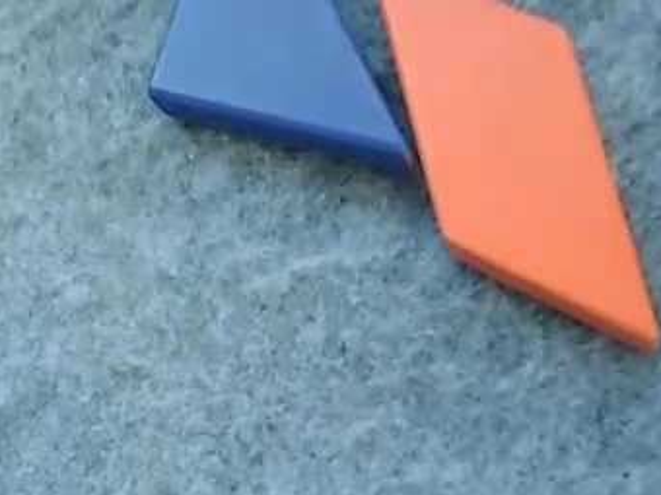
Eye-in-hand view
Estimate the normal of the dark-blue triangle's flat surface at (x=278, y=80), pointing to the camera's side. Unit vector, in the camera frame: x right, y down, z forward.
[-0.27, -0.28, -0.92]
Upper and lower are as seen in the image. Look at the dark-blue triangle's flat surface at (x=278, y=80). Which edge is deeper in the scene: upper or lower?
upper
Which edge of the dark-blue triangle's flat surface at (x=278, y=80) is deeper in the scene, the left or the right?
left
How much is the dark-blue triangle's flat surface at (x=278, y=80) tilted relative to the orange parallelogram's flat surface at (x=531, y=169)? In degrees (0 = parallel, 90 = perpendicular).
2 degrees
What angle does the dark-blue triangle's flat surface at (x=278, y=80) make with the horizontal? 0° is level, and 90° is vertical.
2 degrees
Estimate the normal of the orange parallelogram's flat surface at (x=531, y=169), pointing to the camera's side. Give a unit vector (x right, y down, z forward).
[-0.24, -0.30, -0.92]
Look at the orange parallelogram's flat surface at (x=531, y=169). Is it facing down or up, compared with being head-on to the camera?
up
